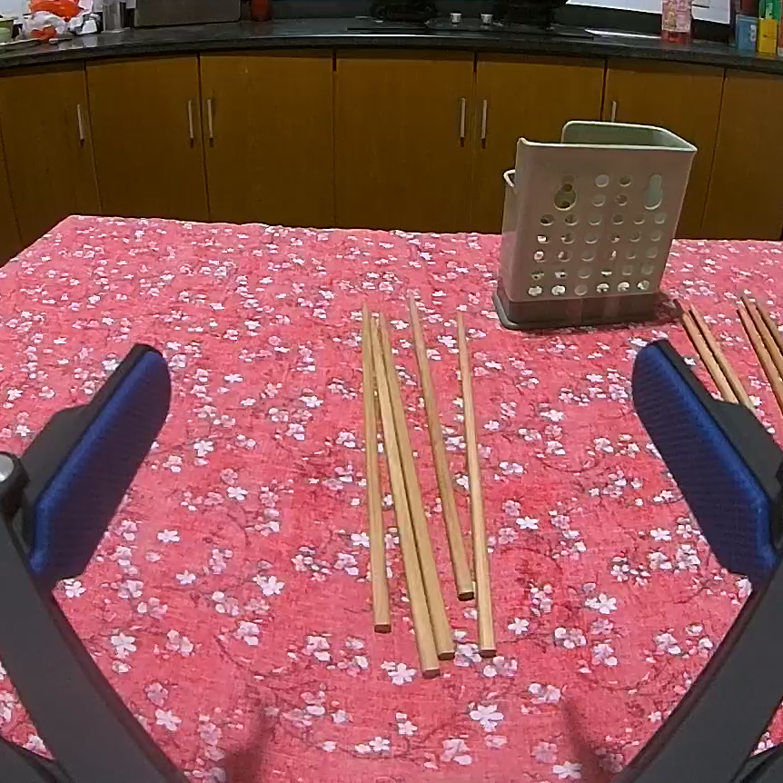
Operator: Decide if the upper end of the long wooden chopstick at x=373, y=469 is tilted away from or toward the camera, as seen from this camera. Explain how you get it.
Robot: Ends: upper x=366, y=303; lower x=382, y=632
Axis, lower to upper (right, down, forward): [-0.06, -0.64, 0.76]
Result: Away
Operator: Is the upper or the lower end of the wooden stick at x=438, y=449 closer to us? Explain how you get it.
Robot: Ends: upper x=410, y=296; lower x=466, y=600
Axis, lower to upper (right, down, forward): [-0.06, -0.65, 0.75]
Result: Lower
